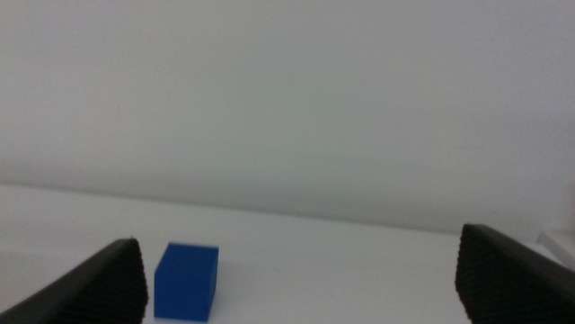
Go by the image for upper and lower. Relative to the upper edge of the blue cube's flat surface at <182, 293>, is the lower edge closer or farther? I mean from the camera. Farther.
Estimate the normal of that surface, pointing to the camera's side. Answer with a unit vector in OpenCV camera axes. [0.03, 0.34, -0.94]
